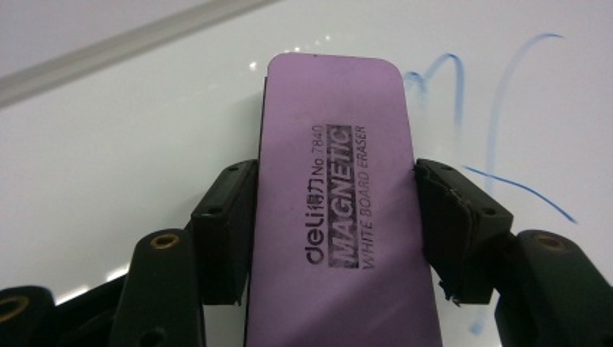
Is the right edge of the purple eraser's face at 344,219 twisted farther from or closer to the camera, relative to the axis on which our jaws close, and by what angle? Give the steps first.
Normal (right, down, forward): x=0.07, y=-0.41, z=-0.91
Line between the fingertips: x=1.00, y=0.00, z=0.00
Result: farther by 4 deg
